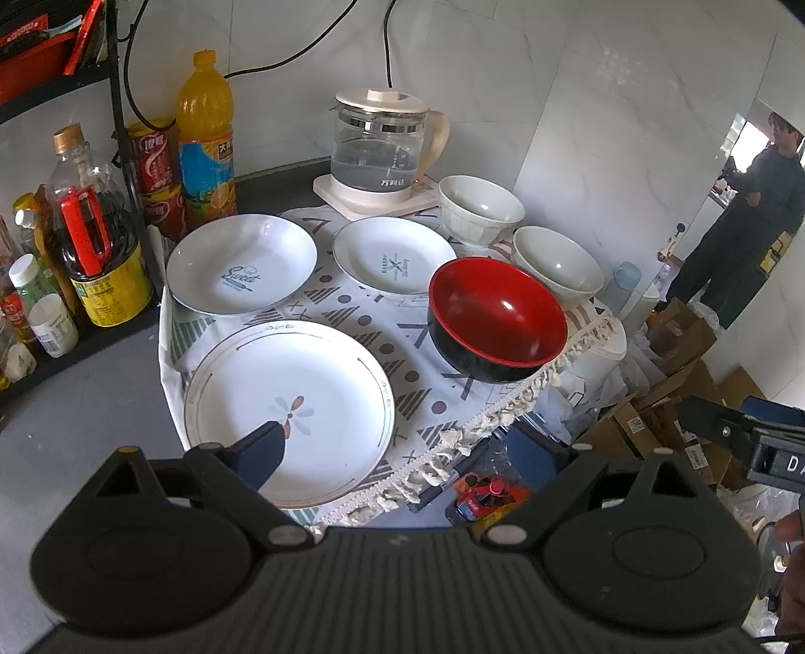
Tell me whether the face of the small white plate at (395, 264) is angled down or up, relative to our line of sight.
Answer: Up.
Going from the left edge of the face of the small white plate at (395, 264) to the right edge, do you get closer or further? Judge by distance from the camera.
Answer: Further.
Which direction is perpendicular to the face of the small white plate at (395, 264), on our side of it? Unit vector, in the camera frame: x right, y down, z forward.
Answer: [0.19, -0.62, -0.76]
